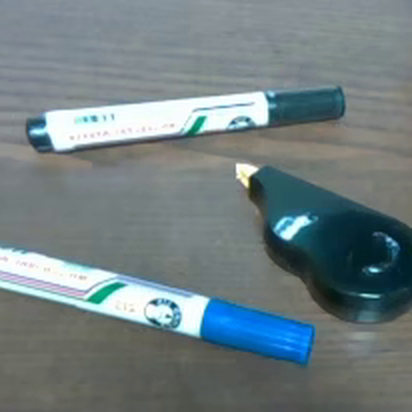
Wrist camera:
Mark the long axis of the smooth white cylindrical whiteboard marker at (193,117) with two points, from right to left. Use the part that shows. (344,101) and (26,136)
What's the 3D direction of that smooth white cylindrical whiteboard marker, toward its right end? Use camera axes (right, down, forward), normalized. [0.98, -0.18, 0.12]
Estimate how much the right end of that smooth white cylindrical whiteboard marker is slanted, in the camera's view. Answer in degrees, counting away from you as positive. 7
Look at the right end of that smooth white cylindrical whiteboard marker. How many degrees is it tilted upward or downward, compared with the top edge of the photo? Up by 6 deg.
